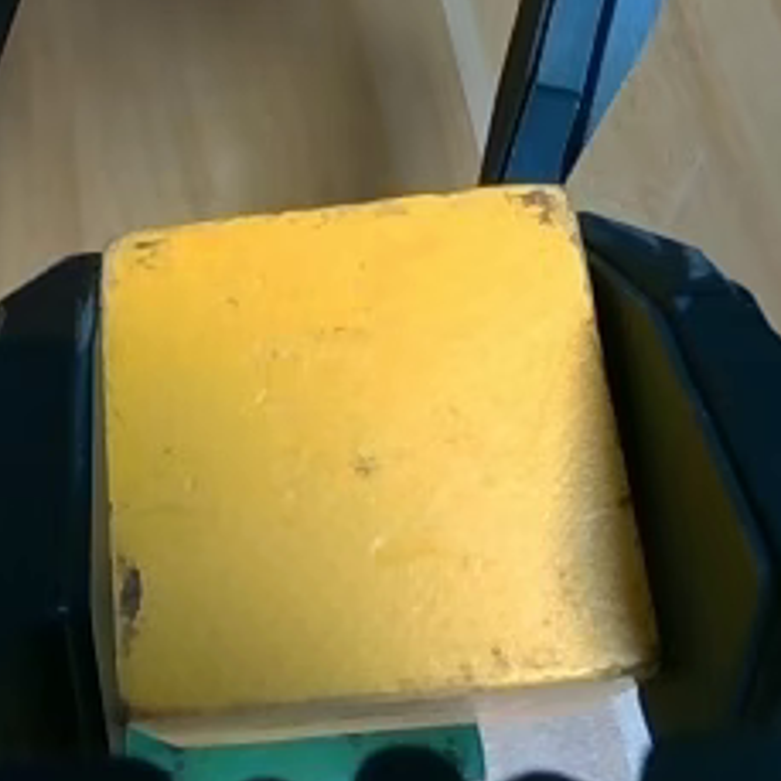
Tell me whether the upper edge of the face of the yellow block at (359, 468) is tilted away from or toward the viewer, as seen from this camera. away from the viewer
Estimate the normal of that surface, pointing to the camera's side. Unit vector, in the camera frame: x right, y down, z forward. (0.01, -0.34, -0.94)
